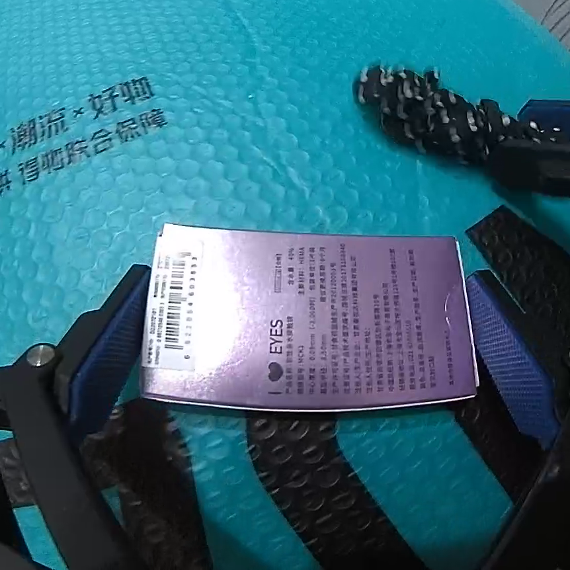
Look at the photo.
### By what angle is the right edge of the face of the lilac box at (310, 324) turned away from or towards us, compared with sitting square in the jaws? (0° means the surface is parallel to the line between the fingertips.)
5° away from us.

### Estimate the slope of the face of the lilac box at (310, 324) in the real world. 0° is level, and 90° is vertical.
1°.

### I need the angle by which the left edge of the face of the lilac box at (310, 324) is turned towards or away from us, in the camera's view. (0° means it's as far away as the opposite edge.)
6° towards us.

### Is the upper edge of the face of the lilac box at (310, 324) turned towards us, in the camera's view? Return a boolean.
False

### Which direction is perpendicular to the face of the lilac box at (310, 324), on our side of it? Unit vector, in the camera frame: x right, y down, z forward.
x=0.05, y=-0.27, z=-0.96

